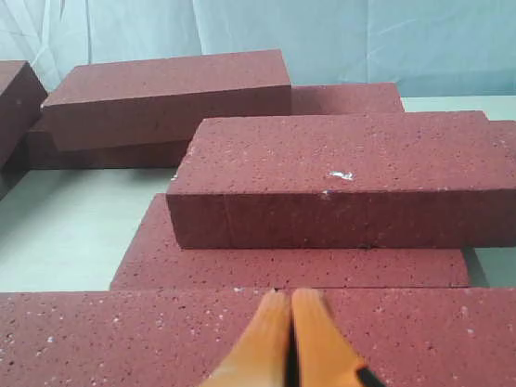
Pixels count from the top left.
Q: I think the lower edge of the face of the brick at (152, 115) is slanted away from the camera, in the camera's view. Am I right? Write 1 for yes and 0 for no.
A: 1
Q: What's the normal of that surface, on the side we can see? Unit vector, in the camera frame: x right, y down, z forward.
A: x=0.04, y=0.54, z=-0.84
